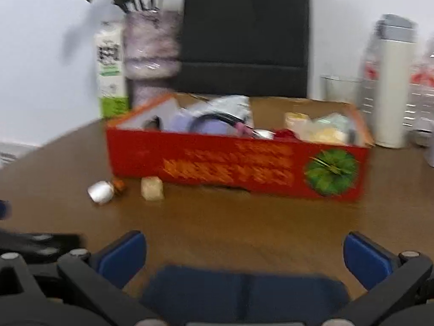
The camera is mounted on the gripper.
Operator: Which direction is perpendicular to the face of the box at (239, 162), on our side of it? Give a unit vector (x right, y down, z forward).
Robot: x=-0.29, y=0.44, z=-0.85
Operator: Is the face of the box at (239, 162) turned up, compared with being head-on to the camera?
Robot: No.
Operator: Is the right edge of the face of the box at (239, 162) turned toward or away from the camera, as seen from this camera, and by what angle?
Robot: 14° toward.
